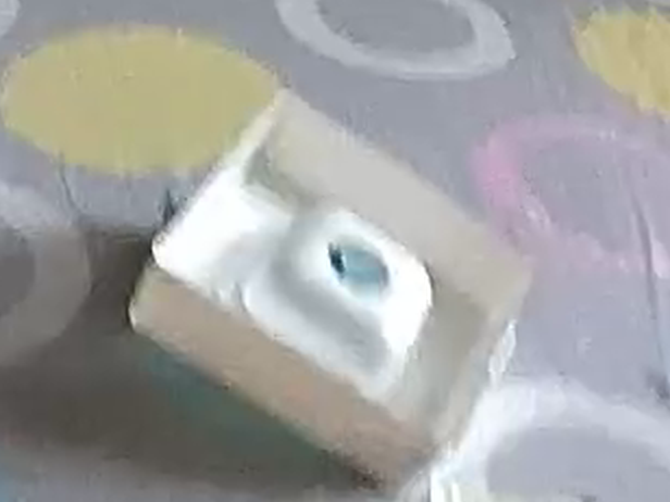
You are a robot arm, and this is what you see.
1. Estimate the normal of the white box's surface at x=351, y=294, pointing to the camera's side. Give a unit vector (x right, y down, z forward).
x=0.52, y=-0.57, z=-0.63
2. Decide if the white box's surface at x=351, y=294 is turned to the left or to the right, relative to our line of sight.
right
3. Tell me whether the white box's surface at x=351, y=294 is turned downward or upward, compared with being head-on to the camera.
up
